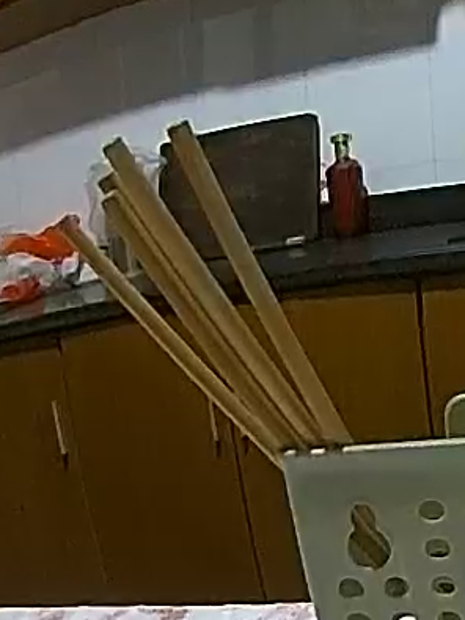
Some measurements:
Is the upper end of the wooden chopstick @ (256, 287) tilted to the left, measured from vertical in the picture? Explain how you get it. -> Ends: upper (176, 124); lower (343, 447)
Result: yes
